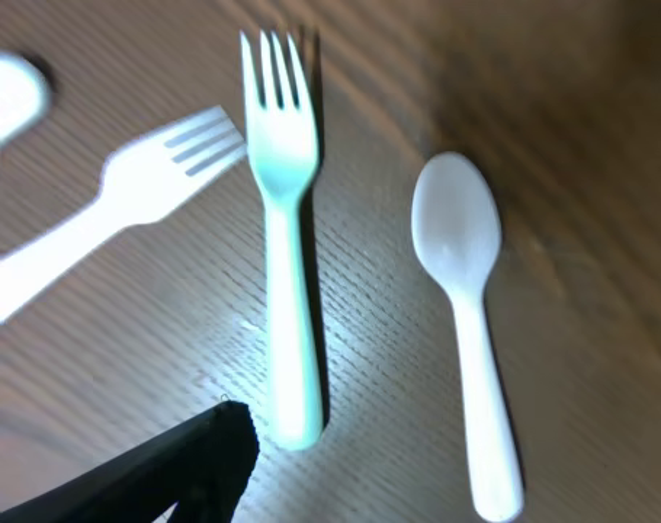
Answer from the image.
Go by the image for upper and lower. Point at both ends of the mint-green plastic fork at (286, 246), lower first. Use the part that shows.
(296, 450) and (277, 34)
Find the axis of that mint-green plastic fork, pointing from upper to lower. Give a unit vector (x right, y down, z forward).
(0.03, 0.98, 0.17)
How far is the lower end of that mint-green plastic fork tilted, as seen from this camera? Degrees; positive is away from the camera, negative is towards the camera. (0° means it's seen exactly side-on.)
9
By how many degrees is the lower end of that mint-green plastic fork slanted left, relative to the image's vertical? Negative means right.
-3
